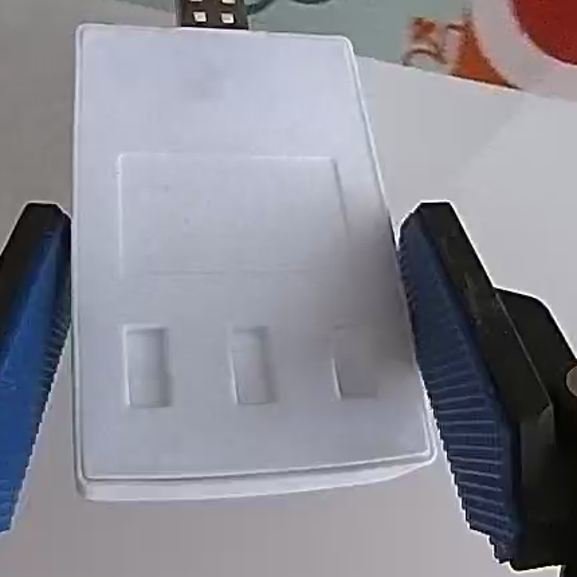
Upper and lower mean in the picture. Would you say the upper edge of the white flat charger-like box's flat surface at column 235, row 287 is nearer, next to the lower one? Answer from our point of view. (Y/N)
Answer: N
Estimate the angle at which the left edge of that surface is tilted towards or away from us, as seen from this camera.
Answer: 8° towards.
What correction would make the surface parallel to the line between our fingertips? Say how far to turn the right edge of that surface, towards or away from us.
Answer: Turn it 7° towards us.
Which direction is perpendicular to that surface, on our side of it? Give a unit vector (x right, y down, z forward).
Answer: [0.18, -0.31, -0.93]
